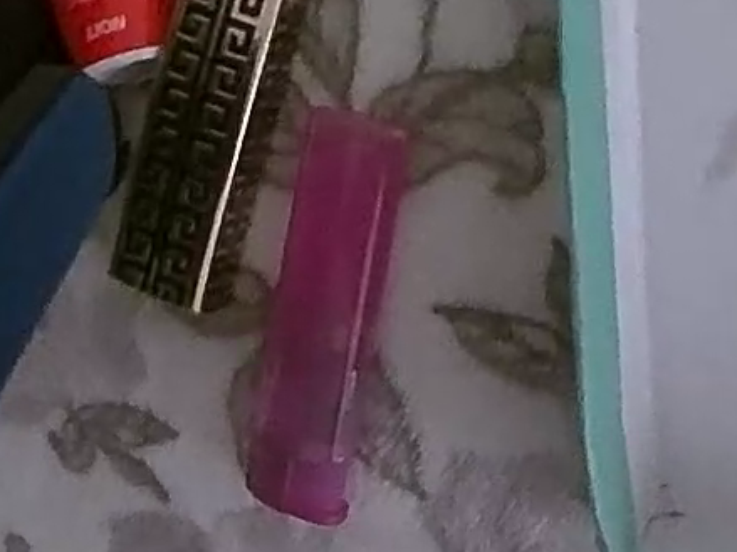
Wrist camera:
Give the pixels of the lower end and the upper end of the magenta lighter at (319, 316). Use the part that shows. (279, 518) and (363, 111)
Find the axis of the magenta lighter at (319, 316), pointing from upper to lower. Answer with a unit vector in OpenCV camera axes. (-0.21, 0.95, 0.22)
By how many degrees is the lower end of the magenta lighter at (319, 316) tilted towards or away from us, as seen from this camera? 16 degrees away from us
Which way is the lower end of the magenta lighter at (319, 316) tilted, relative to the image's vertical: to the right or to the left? to the left
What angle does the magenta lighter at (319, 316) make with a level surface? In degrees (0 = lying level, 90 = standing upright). 2 degrees
